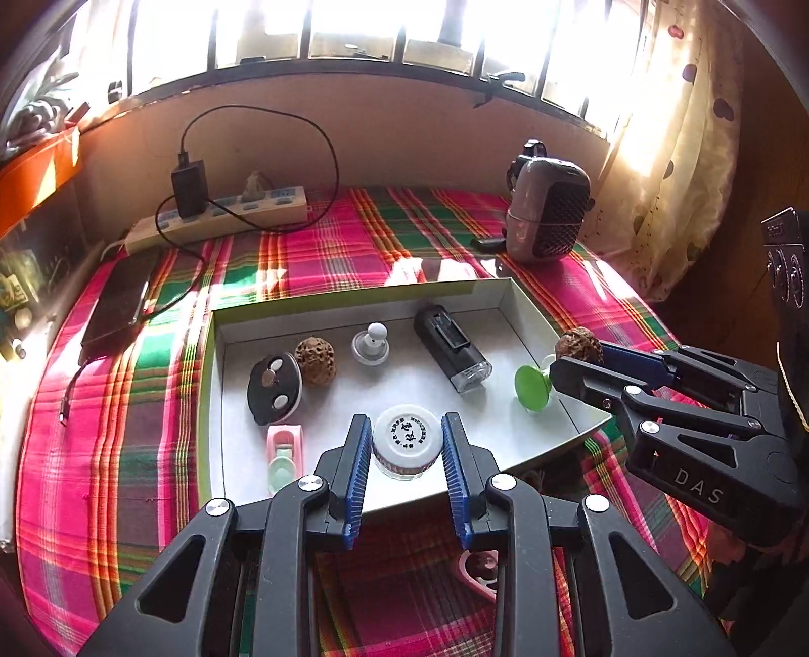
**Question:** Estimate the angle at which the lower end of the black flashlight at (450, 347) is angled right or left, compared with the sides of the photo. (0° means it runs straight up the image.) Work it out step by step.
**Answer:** Ends: lower (478, 386); upper (421, 308)
Result: Right by 36 deg.

